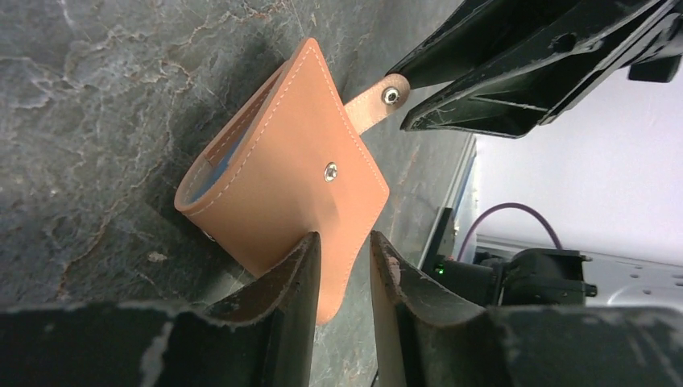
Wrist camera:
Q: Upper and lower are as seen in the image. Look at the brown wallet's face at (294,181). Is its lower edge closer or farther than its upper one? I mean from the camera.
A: Farther.
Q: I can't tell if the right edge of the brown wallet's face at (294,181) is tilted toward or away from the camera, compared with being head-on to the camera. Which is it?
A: Away.
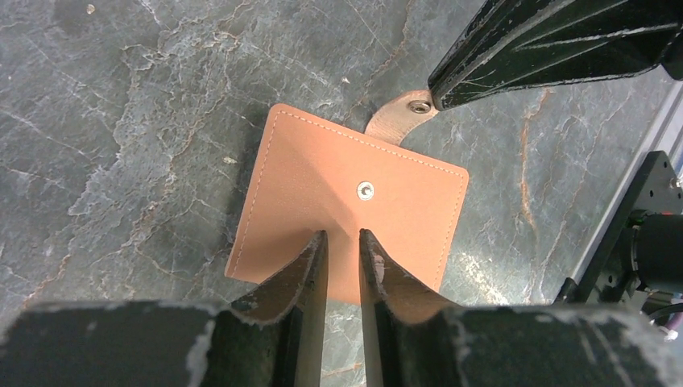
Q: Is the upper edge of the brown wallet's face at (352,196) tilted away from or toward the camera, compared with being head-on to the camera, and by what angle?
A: Toward by 4 degrees.
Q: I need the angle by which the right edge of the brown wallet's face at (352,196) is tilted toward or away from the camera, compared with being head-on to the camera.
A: Away by 20 degrees.
